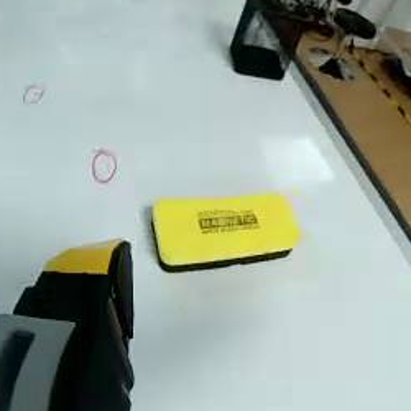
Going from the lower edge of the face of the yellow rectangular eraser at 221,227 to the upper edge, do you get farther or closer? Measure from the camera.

farther

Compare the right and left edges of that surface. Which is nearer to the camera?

the left edge

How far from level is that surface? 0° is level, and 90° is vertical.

1°

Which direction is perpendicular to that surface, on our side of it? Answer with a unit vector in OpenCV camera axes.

[0.15, -0.54, -0.83]

